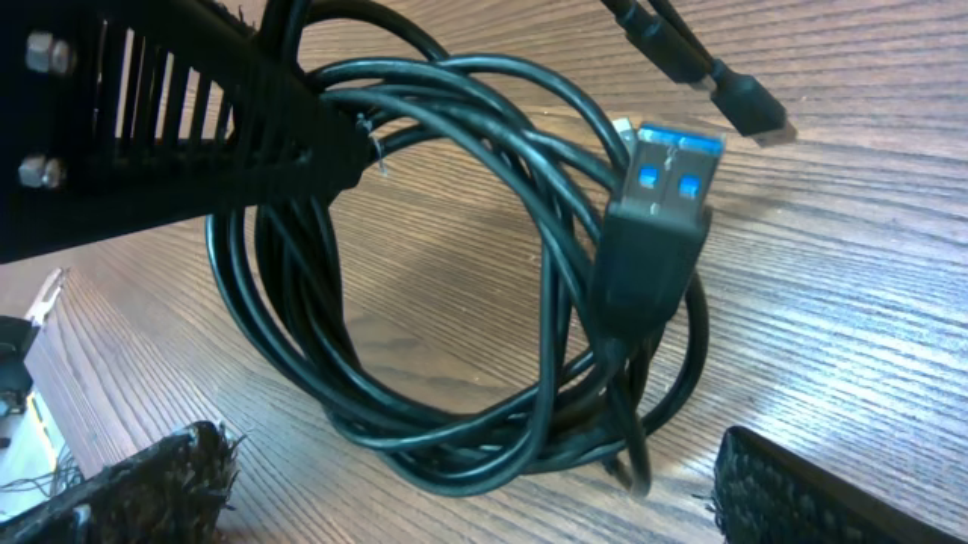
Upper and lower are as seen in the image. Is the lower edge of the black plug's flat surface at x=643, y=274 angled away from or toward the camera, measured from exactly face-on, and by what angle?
Away by 44°
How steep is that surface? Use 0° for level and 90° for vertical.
60°
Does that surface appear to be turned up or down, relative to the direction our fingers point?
Down
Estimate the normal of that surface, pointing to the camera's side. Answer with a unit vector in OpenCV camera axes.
[-0.38, 0.68, -0.63]
